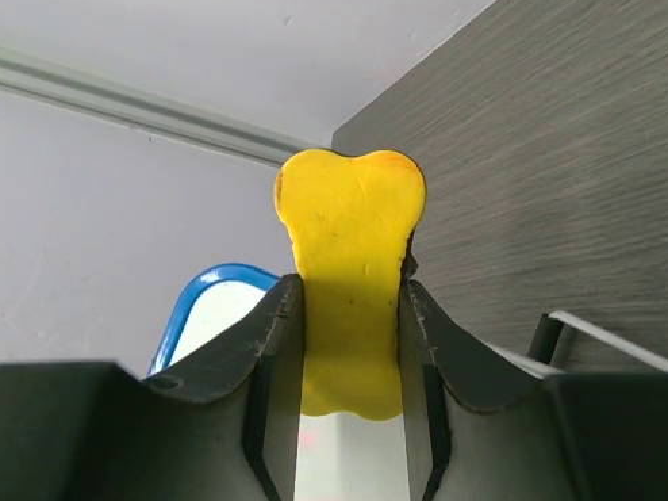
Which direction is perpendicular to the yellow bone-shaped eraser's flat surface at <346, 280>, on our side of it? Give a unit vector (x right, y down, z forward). (-0.10, 0.24, -0.96)
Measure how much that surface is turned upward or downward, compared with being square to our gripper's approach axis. up by 38°
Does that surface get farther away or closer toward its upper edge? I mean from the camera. closer
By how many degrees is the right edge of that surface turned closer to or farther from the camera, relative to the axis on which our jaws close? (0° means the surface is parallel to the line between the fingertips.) closer by 3°
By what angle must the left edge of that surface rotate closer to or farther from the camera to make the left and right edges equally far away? turn it closer to the camera by 5°
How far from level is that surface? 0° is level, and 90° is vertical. 65°
